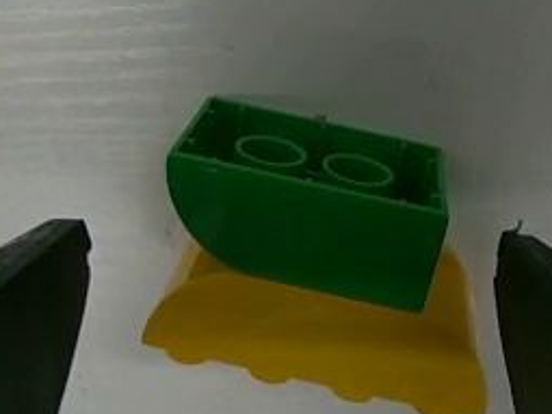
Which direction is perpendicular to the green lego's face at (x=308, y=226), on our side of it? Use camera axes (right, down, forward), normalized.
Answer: (-0.14, 0.40, -0.91)
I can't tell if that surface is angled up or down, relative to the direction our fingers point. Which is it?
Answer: up
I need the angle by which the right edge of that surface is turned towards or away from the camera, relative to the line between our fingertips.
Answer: 5° towards
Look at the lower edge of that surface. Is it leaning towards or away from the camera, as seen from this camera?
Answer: away
